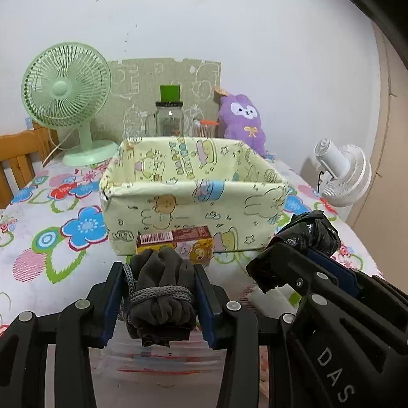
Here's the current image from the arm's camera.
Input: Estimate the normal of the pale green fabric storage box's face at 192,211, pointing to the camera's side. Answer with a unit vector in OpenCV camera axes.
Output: (0.21, 0.59, -0.78)
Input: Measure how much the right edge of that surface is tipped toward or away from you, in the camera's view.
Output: Away from me by 12 degrees
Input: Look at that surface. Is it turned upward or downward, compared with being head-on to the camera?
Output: Downward
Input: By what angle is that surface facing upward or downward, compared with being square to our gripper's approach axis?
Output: Downward by 25 degrees
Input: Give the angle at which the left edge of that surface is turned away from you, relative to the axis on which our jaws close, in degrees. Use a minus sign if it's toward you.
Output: -1
